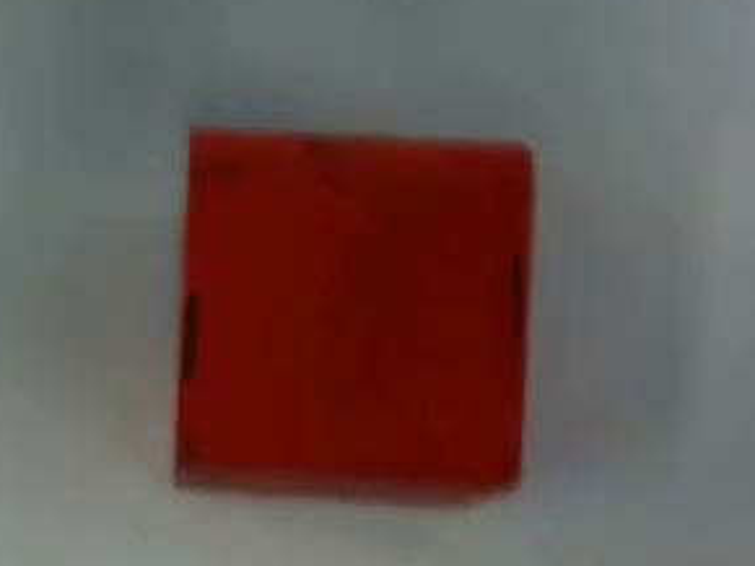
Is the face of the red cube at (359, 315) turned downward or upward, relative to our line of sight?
Up
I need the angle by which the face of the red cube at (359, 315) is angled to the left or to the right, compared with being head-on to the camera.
7° right
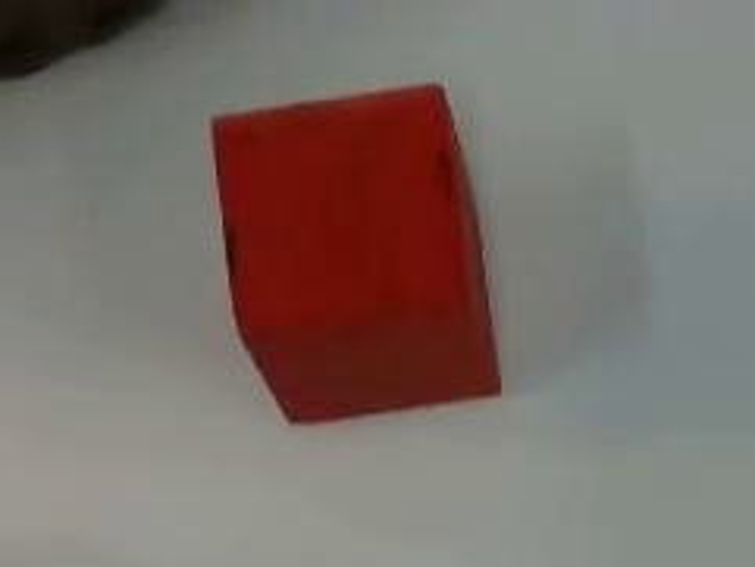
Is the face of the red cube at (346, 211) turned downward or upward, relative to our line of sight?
Up
